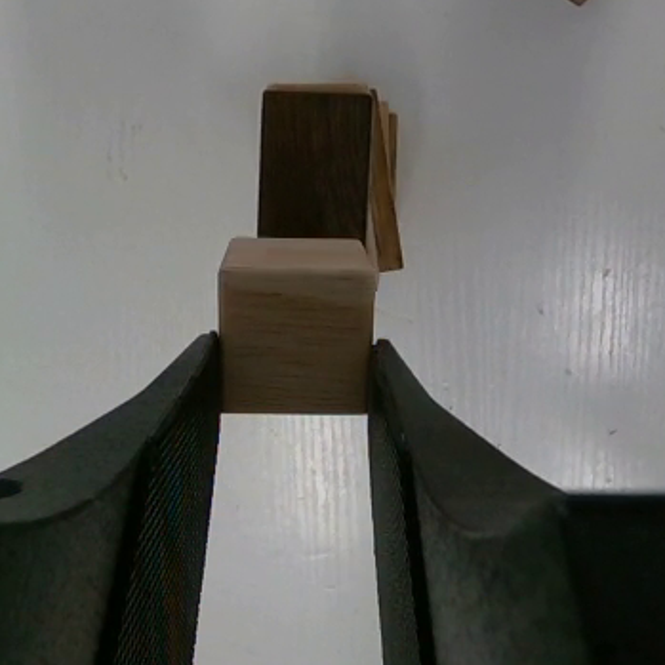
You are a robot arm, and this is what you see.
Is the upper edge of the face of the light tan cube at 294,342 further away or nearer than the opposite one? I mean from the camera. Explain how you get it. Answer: Normal (right, down, forward): (0.00, 0.24, -0.97)
Result: nearer
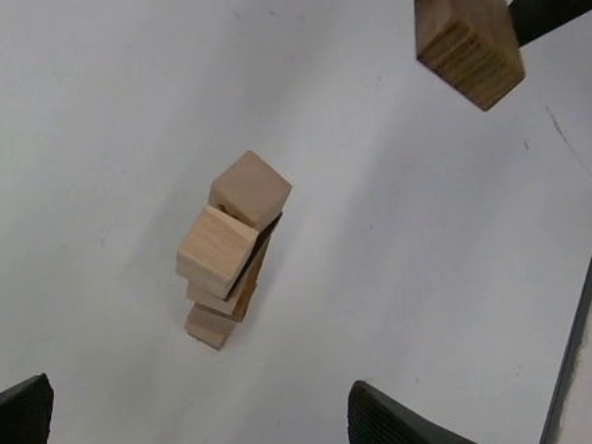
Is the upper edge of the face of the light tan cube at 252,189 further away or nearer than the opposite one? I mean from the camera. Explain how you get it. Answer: Normal (right, down, forward): (0.36, -0.48, -0.80)
Result: further away
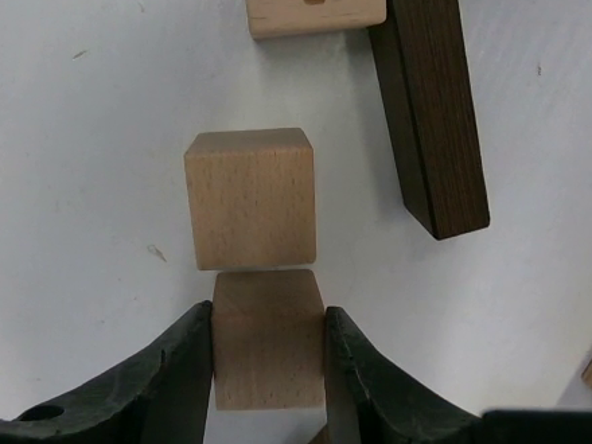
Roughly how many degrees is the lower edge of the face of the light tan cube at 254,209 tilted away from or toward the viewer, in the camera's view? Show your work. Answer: Normal (right, down, forward): (0.05, 0.32, -0.95)
Result: 17° away from the viewer
